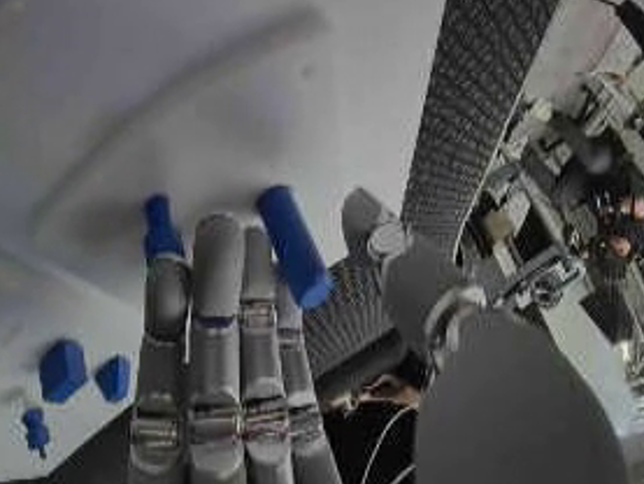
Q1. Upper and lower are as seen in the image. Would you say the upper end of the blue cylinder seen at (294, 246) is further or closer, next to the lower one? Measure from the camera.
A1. further

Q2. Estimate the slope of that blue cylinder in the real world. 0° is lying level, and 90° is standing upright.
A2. 86 degrees

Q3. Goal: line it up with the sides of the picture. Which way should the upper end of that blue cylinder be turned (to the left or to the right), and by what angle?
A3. turn it right by 22 degrees

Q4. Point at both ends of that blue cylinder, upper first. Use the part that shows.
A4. (270, 188) and (318, 303)

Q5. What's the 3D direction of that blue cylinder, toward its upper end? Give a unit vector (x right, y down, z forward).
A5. x=-0.42, y=-0.74, z=0.52

